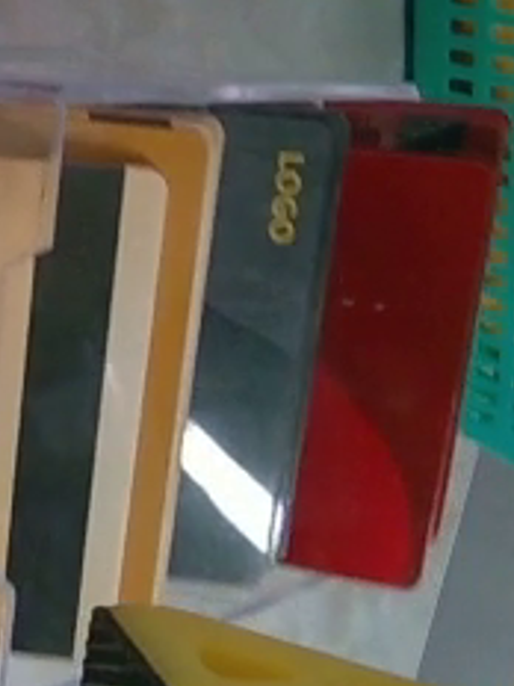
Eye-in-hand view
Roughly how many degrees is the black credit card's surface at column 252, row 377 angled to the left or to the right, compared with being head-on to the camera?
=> Right by 33°
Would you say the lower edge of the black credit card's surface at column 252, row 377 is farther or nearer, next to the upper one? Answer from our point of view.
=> Farther
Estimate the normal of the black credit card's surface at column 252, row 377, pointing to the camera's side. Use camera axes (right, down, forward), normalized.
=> (0.52, 0.31, -0.79)
